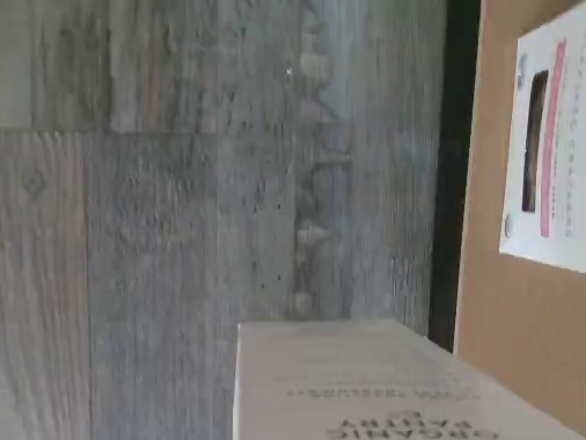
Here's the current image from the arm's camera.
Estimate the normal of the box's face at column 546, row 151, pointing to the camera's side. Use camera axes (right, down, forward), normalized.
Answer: (-1.00, -0.02, -0.08)
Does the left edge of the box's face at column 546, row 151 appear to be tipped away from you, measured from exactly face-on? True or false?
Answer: True.
